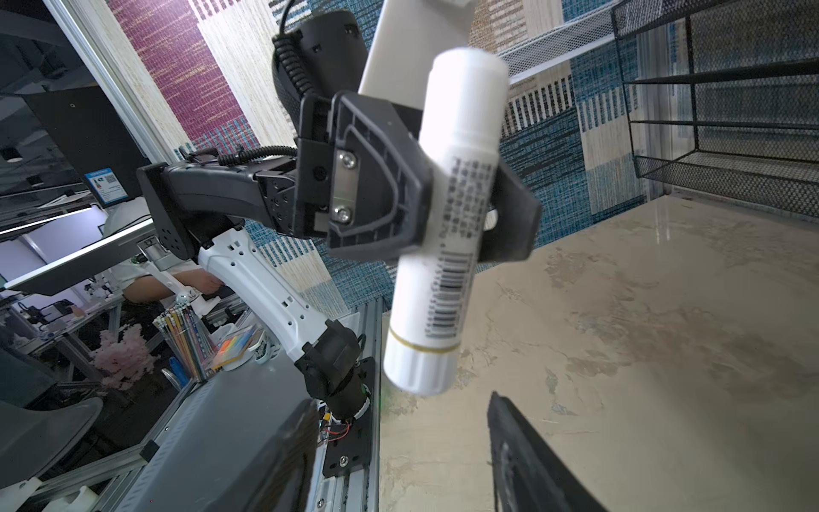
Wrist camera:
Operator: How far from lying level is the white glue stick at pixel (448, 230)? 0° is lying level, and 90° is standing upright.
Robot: 55°
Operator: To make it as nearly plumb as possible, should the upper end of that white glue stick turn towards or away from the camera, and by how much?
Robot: turn it towards the camera by 17°
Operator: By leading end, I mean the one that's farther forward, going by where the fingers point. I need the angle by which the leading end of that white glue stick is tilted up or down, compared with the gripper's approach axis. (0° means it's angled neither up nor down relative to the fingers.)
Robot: up by 72°
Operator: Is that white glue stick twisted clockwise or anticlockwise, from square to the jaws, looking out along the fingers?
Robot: clockwise
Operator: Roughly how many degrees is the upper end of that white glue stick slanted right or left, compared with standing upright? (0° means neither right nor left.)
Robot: right by 33°
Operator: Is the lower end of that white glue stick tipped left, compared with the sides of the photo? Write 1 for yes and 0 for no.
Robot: 1
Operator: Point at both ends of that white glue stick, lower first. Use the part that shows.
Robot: (416, 393) and (483, 49)
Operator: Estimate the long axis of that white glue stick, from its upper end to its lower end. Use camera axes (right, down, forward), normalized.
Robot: x=-0.19, y=0.97, z=0.16
